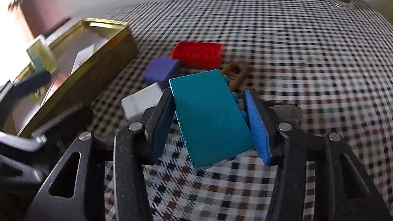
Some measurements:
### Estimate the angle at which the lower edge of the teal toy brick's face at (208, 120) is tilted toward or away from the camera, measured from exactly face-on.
Toward by 19°.

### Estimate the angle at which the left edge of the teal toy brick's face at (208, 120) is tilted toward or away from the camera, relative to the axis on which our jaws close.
Toward by 3°.

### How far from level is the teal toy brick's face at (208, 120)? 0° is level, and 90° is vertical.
15°.

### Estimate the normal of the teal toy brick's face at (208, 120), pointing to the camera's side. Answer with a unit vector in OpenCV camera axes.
[-0.01, -0.38, -0.92]

